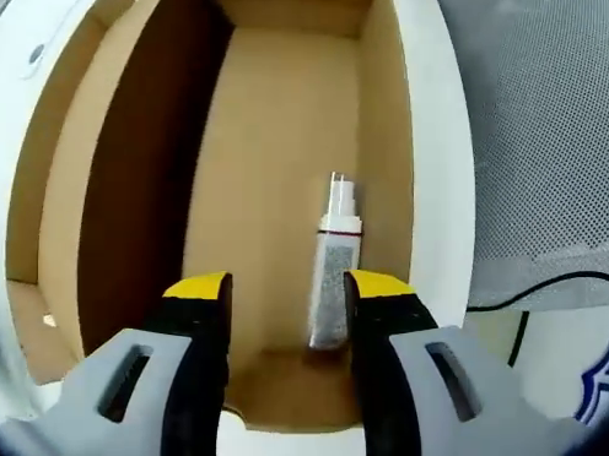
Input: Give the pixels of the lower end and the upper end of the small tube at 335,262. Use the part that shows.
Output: 319,350 and 345,172
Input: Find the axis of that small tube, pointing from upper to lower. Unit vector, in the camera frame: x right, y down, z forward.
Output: [-0.14, 0.99, -0.06]
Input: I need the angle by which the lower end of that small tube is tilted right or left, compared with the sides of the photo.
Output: Left by 8°.
